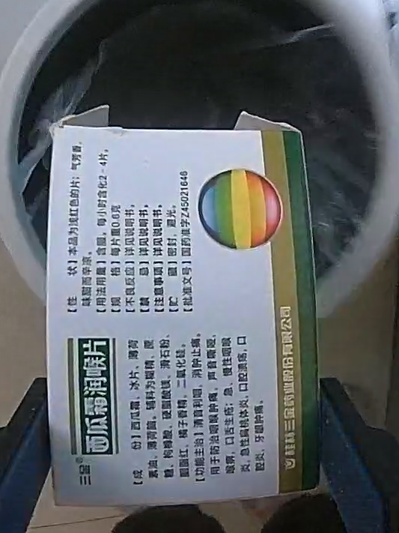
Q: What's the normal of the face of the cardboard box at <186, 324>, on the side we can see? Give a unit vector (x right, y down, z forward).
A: [0.12, -0.14, -0.98]
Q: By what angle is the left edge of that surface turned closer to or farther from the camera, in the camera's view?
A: 5 degrees closer to the camera
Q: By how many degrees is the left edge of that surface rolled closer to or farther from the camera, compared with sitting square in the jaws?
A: 4 degrees closer to the camera
